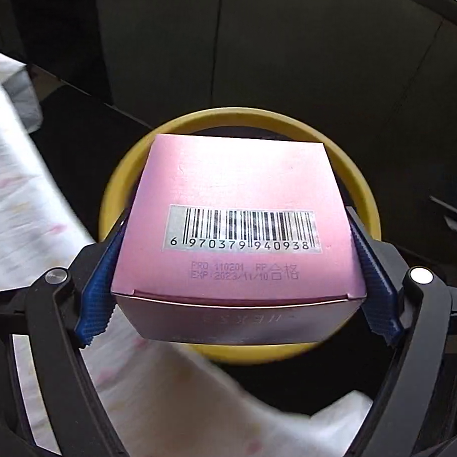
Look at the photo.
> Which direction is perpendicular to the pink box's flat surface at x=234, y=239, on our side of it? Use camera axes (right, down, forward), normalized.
(0.05, -0.53, -0.85)
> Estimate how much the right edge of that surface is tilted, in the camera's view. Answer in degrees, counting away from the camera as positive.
4
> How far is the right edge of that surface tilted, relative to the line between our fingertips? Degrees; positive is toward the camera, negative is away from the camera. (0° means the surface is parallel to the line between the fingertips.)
-3
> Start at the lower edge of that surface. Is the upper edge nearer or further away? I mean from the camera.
further away
